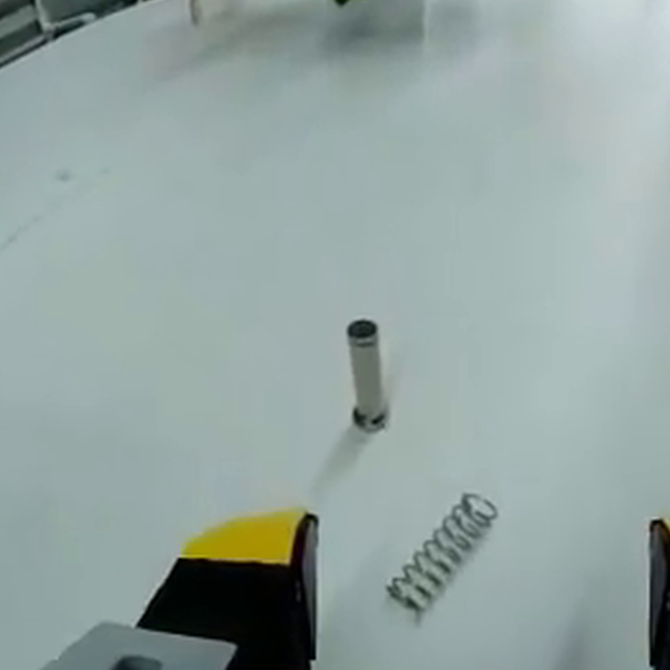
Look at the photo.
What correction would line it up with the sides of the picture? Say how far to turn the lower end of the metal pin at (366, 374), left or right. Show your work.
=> Ends: lower (371, 429); upper (362, 319)
Result: Turn it left by 5°.
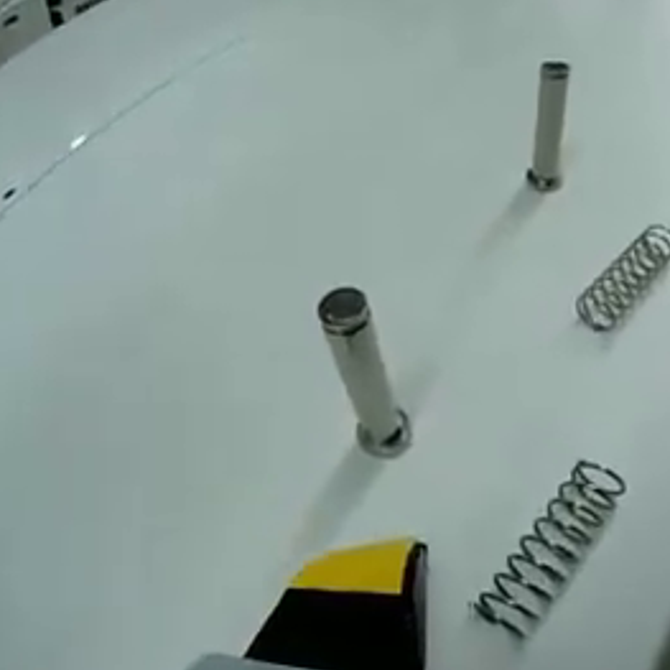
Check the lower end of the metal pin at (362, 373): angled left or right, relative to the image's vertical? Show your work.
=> Ends: lower (392, 456); upper (337, 289)
Result: Right.
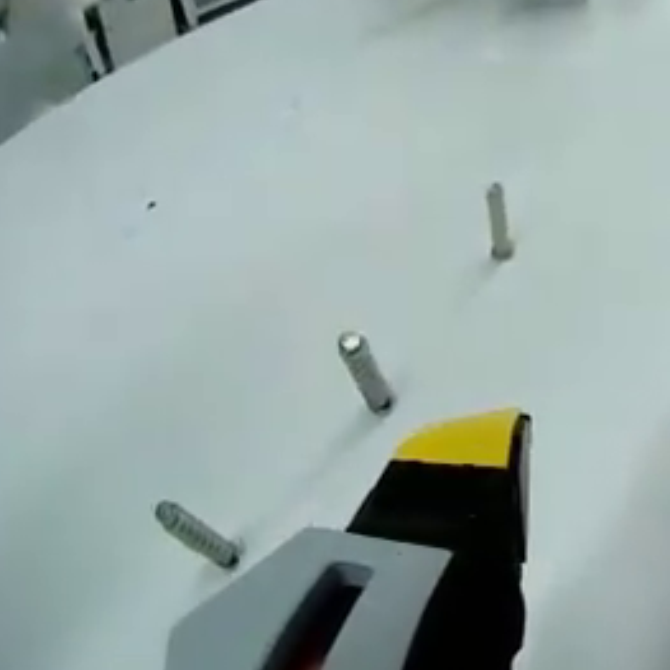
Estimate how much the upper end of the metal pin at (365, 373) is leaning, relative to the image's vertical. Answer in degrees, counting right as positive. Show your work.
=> Ends: upper (346, 333); lower (386, 412)
Result: -27
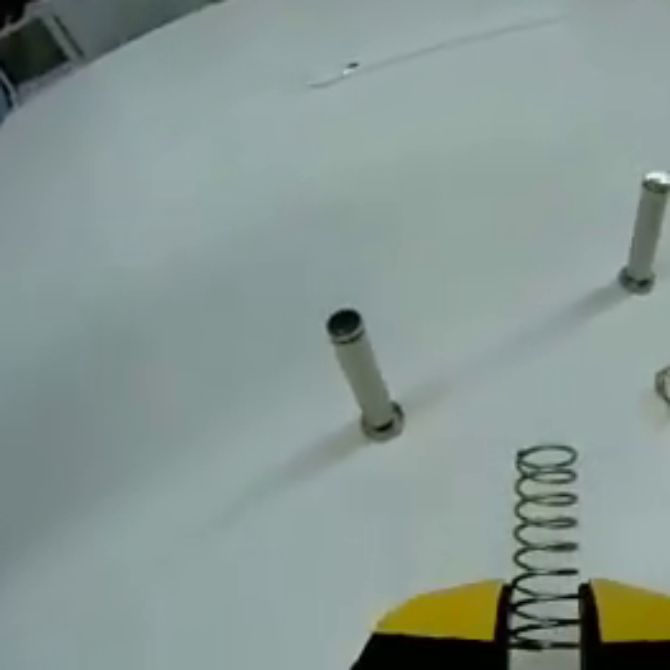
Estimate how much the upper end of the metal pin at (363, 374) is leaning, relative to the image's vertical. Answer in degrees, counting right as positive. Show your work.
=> Ends: upper (337, 311); lower (390, 437)
Result: -23
